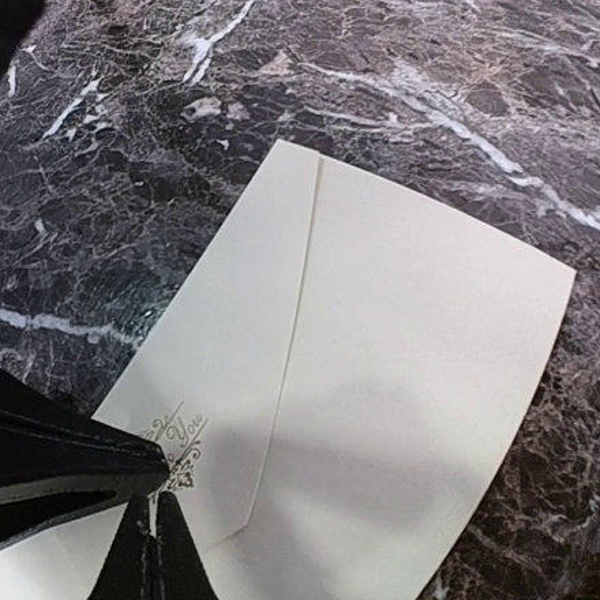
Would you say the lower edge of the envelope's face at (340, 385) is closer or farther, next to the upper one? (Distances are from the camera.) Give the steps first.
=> Normal (right, down, forward): x=-0.11, y=-0.35, z=-0.93
Result: Closer
